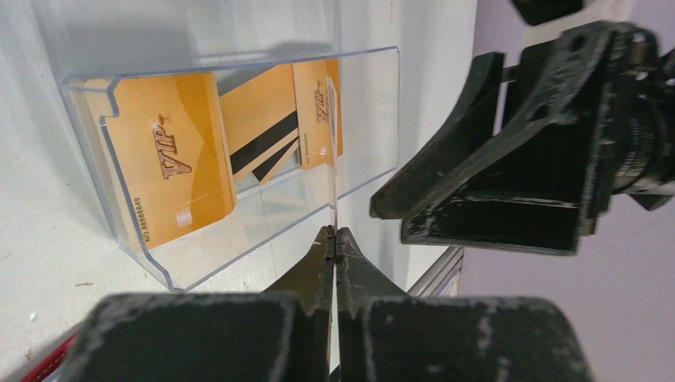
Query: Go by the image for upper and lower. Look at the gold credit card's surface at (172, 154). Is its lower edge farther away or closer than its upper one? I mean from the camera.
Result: Farther away.
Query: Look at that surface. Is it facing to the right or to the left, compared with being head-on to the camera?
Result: Right.
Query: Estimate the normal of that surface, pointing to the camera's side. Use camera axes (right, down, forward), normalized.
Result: [0.78, 0.21, -0.59]
